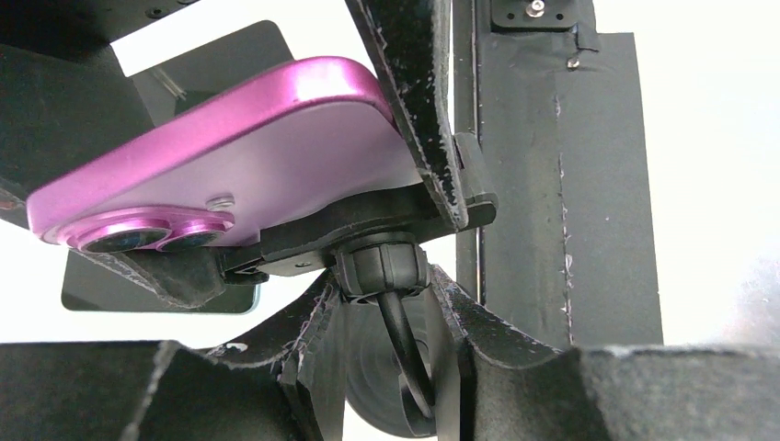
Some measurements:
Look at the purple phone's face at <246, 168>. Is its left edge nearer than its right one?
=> yes
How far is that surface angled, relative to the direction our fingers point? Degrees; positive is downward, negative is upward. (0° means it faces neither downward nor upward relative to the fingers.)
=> 24
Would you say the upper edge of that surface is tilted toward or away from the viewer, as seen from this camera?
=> toward the viewer
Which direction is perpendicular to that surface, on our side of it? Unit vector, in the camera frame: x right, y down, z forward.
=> x=0.30, y=0.91, z=-0.28
